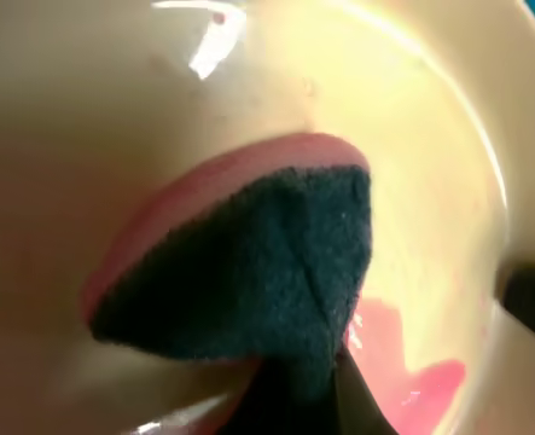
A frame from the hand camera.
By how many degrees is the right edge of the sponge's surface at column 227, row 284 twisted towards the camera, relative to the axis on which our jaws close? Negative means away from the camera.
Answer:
-7
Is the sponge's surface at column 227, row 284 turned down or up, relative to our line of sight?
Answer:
down
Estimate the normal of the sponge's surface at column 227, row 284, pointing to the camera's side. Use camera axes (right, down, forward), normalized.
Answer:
(0.03, 0.19, -0.98)
